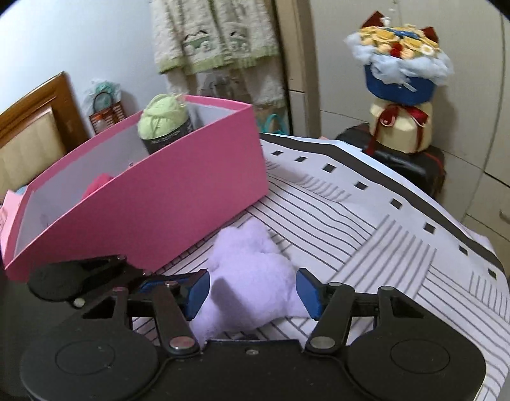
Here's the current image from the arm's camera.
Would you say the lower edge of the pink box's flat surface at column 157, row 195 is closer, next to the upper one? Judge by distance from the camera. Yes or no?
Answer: No.
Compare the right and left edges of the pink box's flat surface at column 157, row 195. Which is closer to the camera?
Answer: Left.
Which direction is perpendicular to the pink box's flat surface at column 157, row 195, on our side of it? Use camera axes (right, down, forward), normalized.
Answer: (0.64, 0.41, -0.65)
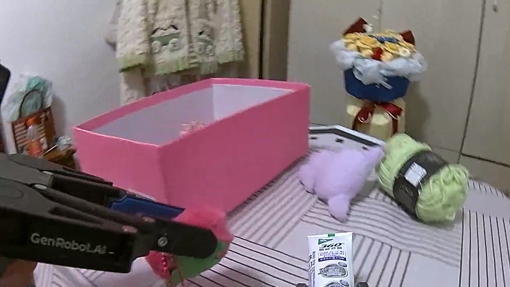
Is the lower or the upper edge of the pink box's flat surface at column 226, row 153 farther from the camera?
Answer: Lower.
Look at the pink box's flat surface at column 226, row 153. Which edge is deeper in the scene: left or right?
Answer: Right.
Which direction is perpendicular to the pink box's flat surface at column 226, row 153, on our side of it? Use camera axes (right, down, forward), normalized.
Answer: (0.82, 0.16, -0.55)
